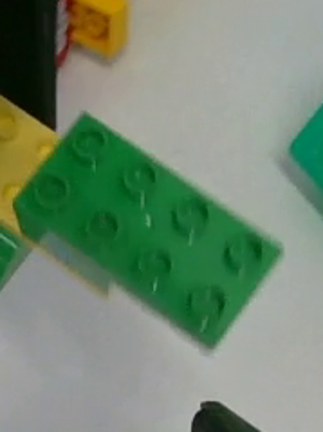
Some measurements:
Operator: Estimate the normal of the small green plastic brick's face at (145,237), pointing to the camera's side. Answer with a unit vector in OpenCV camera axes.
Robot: [0.10, -0.35, -0.93]
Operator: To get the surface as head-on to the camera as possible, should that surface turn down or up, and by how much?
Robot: turn it 19 degrees down
